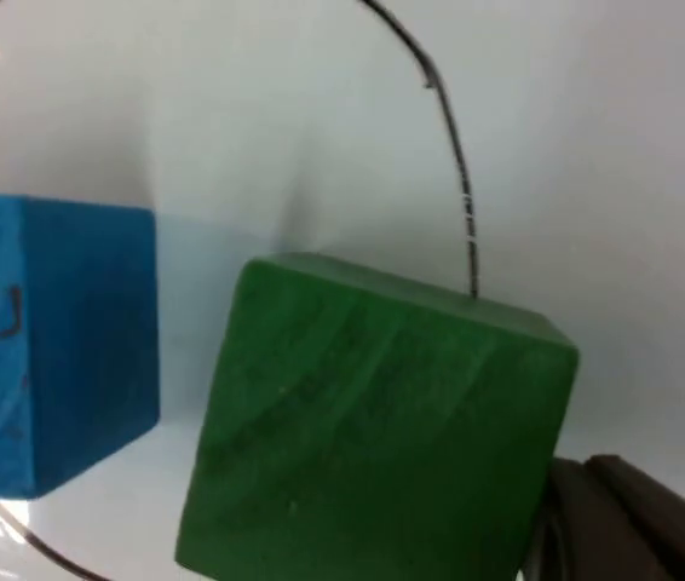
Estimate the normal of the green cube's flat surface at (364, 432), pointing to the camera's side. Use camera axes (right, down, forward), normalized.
x=-0.11, y=-0.03, z=-0.99

